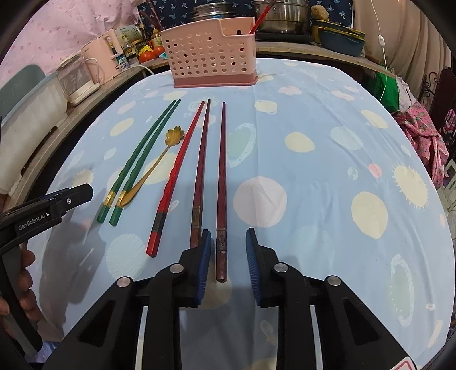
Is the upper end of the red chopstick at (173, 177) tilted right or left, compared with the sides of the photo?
Right.
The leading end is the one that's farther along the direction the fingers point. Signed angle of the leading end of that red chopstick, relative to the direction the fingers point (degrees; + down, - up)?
-41
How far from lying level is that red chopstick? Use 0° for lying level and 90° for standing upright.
0 deg.
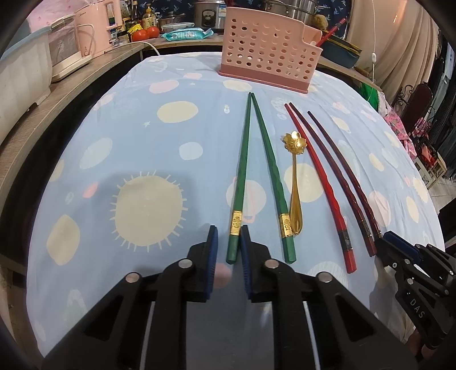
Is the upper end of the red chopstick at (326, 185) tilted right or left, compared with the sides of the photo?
Left.
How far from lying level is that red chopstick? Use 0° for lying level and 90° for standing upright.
0 deg.
